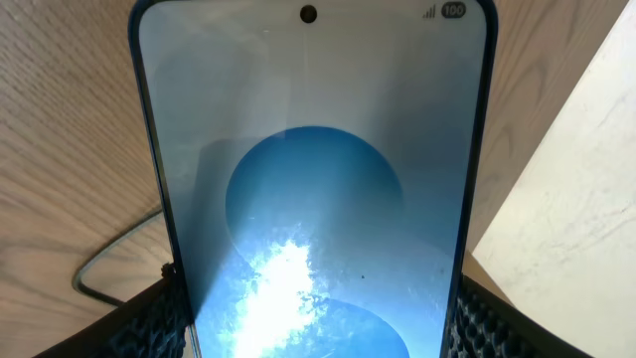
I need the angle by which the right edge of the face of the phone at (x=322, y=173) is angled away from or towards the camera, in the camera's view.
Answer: 2 degrees towards the camera
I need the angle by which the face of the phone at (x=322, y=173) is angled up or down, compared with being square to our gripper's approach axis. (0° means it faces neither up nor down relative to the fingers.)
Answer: 6 degrees up
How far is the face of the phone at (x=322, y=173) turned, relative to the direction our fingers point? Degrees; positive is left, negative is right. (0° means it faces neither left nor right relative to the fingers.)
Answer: 2
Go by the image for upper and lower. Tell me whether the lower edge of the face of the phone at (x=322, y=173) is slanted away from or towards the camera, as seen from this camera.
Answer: away from the camera
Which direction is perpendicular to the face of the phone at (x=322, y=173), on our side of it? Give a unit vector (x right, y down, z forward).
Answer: (-0.05, 0.34, -0.94)
